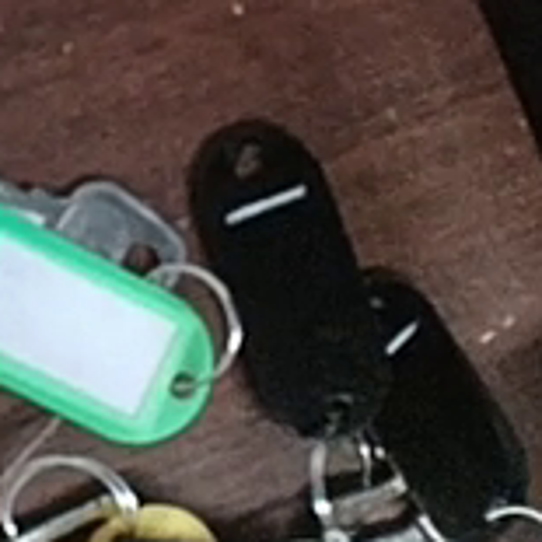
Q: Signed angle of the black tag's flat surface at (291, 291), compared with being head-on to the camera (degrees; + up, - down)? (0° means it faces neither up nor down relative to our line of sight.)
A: 7
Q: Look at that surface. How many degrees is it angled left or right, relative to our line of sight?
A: Right by 22 deg
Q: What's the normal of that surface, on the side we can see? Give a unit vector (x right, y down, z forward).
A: [0.36, -0.13, -0.92]
